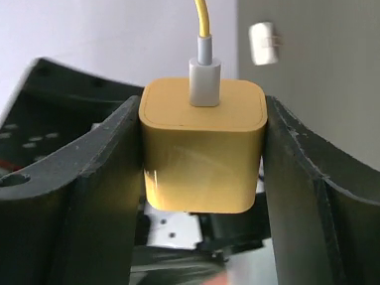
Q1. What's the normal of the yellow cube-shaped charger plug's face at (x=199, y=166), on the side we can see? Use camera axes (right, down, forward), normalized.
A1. [-0.06, 0.69, -0.72]

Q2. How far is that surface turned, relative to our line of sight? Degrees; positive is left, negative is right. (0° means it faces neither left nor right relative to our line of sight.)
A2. 4

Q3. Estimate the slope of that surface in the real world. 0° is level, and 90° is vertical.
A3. 71°

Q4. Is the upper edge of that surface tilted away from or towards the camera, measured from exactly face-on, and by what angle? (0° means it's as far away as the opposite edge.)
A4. 47° towards

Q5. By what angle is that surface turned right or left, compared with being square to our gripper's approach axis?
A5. 1° left

